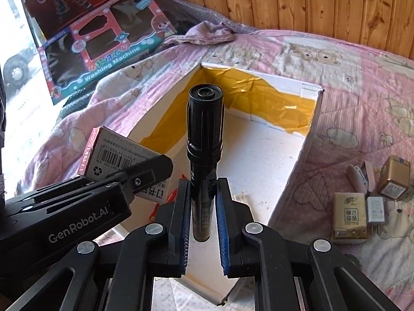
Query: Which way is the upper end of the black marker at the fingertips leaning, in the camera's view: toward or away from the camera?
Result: Toward the camera.
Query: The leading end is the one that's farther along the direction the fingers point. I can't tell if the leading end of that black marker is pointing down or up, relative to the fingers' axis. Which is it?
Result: Down.
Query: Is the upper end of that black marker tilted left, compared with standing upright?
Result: Nope.
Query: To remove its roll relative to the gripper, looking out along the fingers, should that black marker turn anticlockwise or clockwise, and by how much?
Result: Turn it anticlockwise by 1 deg.
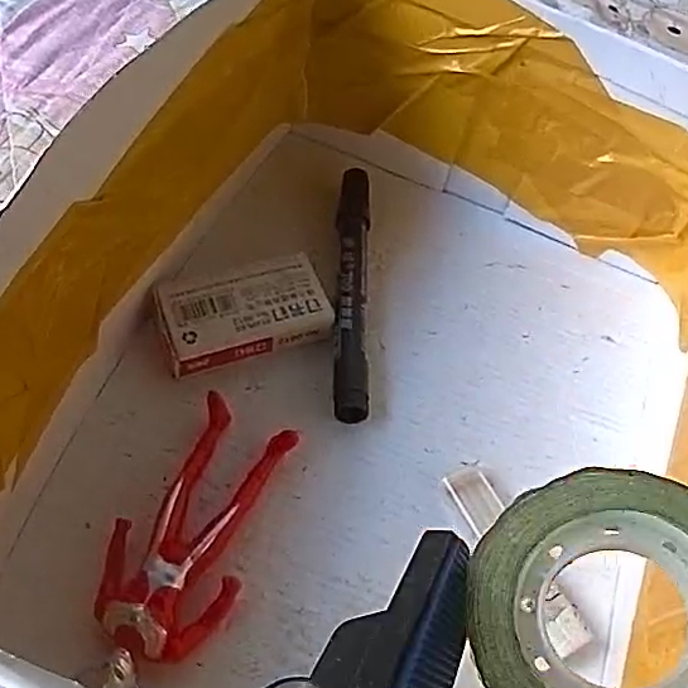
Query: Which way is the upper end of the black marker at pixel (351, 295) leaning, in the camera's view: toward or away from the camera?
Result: Away from the camera.
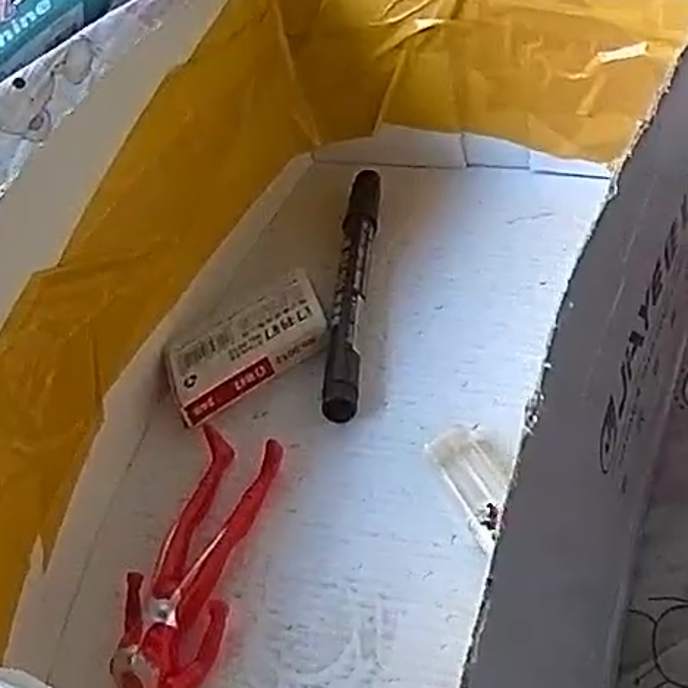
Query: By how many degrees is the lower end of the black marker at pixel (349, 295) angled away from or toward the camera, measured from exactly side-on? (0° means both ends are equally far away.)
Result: Toward the camera by 49 deg.
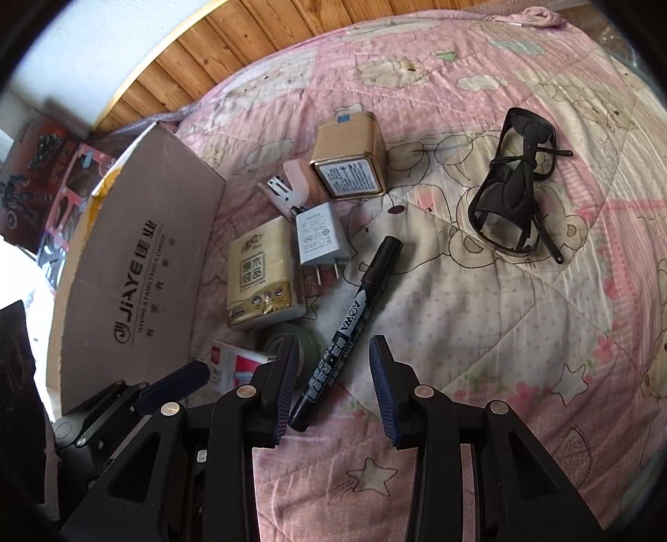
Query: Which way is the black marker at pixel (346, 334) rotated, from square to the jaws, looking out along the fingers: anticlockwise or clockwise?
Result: Clockwise.
